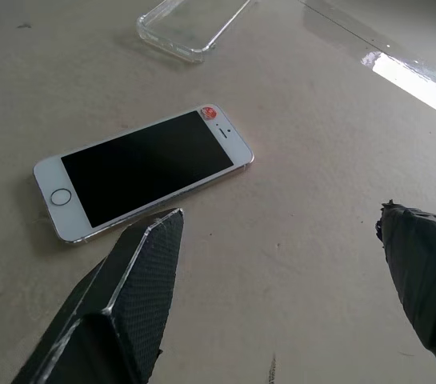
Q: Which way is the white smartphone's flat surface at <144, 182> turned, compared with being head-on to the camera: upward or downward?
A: upward
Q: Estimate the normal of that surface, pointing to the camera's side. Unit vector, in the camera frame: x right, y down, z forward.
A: x=0.07, y=-0.48, z=-0.87
